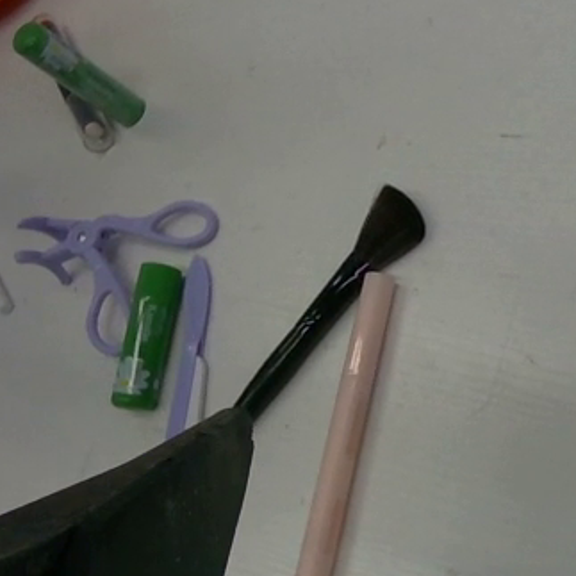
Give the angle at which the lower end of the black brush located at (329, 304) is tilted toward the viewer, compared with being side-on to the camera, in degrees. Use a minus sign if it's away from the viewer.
-7
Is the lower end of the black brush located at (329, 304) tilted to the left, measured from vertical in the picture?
Yep
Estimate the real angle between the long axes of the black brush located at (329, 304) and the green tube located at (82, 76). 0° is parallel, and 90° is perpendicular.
88°
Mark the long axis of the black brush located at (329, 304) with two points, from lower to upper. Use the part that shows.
(244, 412) and (412, 200)
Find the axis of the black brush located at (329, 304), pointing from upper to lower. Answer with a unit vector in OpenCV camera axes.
(-0.61, 0.78, 0.13)
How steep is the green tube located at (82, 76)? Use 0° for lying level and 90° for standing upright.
89°
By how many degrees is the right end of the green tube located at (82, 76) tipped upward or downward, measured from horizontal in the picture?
Down by 36°
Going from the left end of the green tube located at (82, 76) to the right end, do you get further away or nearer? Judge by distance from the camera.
Further away
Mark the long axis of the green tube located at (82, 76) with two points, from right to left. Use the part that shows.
(139, 119) and (18, 29)
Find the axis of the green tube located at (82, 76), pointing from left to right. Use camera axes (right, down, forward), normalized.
(0.55, 0.34, 0.76)
